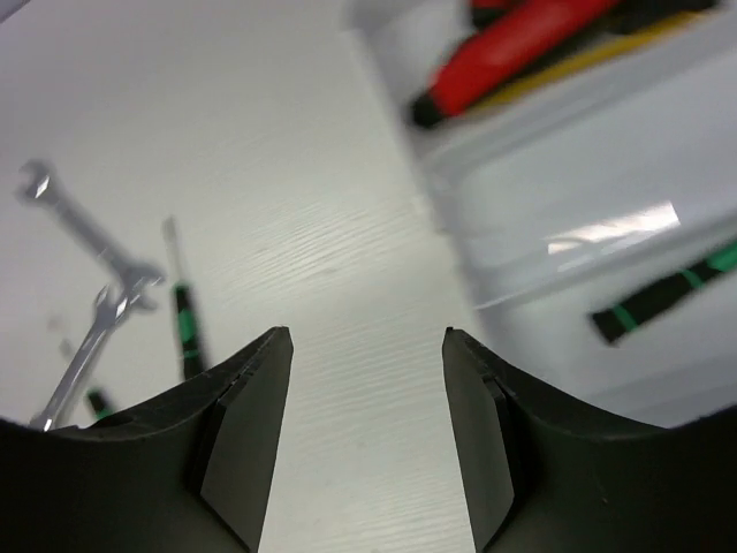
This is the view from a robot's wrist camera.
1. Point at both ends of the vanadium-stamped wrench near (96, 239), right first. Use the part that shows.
(162, 302) and (19, 167)
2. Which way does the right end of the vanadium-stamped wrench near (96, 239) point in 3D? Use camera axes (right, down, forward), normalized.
[0.77, 0.59, -0.24]
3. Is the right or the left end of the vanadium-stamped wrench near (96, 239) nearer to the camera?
Right.
